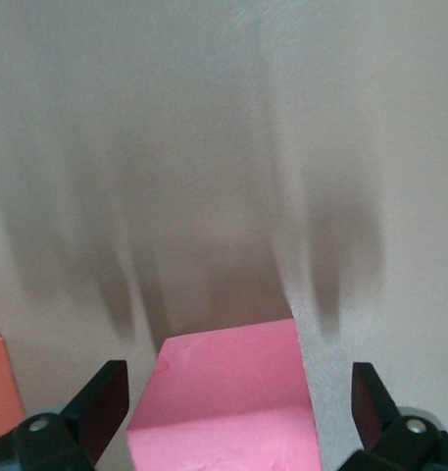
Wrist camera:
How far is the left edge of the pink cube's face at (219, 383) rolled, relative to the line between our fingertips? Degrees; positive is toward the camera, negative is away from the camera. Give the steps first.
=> Normal (right, down, forward): x=-0.14, y=-0.96, z=-0.24
Line between the fingertips: x=0.99, y=-0.02, z=-0.11
Result: -5
